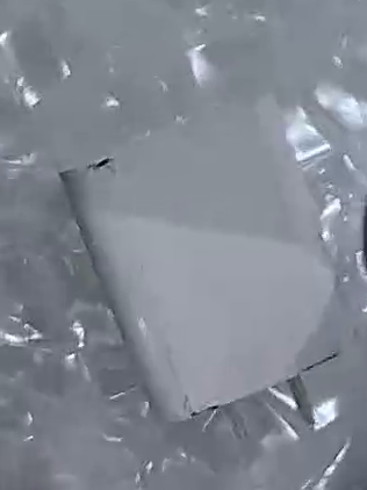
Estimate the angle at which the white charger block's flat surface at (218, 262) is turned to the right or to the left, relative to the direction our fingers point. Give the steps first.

Normal (right, down, forward): (0.13, 0.14, -0.98)
Fingers: (-0.03, -0.57, 0.82)
Result: 6° to the right

